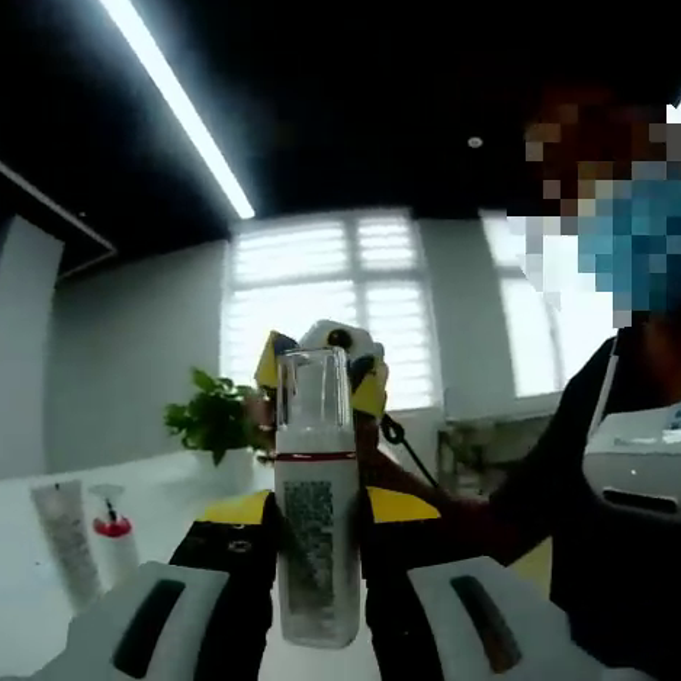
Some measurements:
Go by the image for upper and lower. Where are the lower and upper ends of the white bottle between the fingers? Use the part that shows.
(320, 647) and (314, 348)
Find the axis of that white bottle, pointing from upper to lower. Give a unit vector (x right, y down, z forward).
[0.05, 0.94, -0.35]
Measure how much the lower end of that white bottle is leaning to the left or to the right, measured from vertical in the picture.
1 degree right
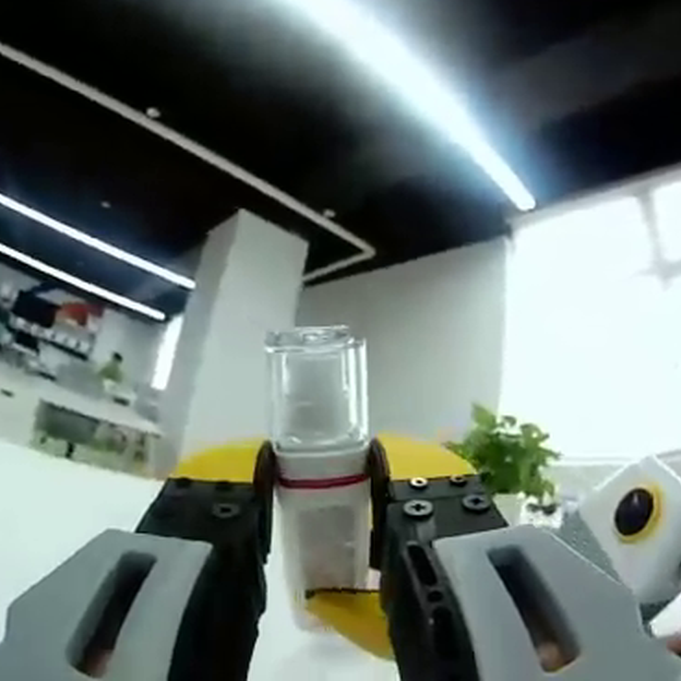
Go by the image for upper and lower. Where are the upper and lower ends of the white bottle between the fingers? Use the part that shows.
(316, 328) and (329, 625)
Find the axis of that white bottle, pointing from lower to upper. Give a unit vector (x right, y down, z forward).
[-0.04, -0.99, -0.12]
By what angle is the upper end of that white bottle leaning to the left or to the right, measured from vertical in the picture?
3 degrees left
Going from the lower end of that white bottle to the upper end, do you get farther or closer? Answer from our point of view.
closer
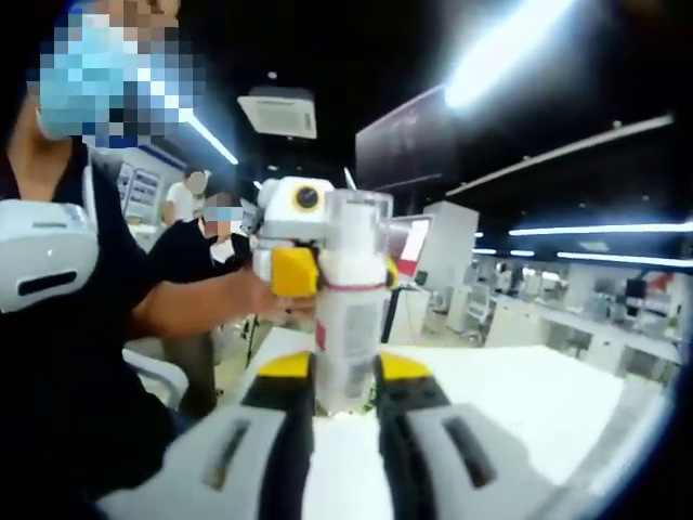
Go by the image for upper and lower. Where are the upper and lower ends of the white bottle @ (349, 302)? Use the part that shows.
(357, 190) and (340, 413)
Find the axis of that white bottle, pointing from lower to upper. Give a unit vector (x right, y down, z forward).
[0.07, -0.99, -0.12]
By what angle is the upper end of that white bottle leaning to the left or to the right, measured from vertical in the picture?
4 degrees right
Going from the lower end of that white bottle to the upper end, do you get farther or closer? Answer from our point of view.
closer
